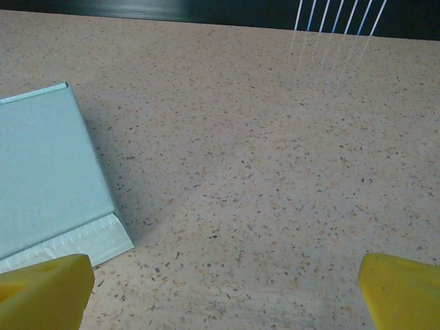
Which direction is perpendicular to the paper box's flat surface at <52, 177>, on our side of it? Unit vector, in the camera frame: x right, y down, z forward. (0.03, -0.65, -0.76)
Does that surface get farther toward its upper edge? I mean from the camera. yes
